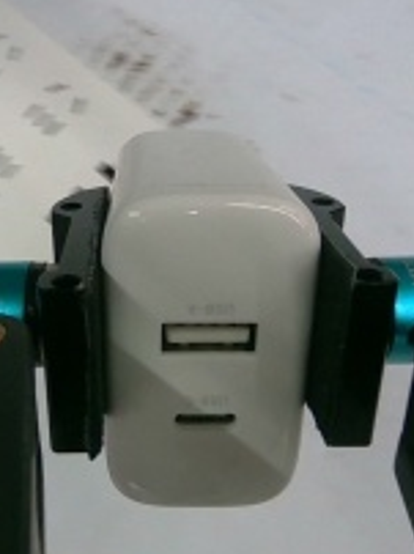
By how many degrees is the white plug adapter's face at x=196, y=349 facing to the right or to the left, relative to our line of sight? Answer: to the right by 7°
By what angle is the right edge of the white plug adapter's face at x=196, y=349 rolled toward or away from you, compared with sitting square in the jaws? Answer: away from me by 1°
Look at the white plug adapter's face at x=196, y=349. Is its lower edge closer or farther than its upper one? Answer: farther
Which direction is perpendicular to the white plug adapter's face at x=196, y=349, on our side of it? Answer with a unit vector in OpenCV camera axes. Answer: x=0.13, y=0.35, z=-0.93
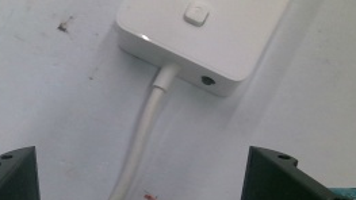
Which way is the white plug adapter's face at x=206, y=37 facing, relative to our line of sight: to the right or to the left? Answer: to the right
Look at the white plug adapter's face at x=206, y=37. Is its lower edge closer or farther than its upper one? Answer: closer
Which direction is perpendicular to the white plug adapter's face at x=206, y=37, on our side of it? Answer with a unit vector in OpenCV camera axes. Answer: x=0.12, y=-0.28, z=-0.95
